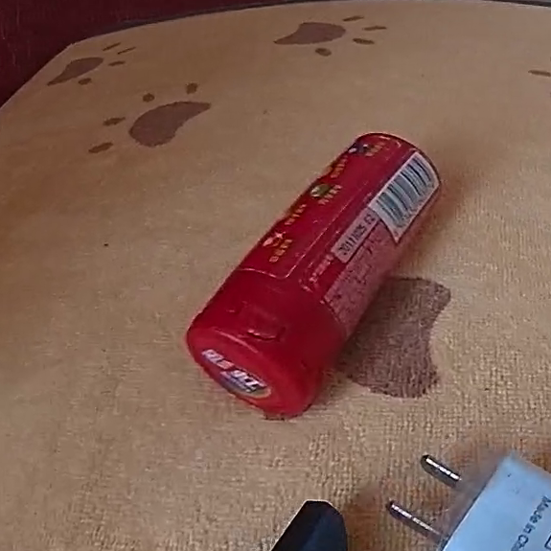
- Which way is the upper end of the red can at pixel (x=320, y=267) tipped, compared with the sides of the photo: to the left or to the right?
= right
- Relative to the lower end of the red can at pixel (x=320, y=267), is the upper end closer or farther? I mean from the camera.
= farther
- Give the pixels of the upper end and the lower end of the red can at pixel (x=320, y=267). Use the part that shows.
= (x=413, y=144) and (x=235, y=395)
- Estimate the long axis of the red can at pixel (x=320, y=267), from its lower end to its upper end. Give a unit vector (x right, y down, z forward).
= x=0.51, y=-0.66, z=0.55
